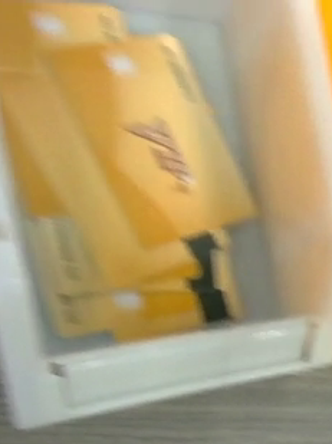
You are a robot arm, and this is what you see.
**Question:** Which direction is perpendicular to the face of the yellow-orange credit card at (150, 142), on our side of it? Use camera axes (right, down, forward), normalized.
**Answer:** x=0.18, y=-0.29, z=-0.94

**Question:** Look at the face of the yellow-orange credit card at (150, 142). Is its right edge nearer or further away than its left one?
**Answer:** further away

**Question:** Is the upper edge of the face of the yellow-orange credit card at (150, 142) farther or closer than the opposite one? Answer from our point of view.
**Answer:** farther

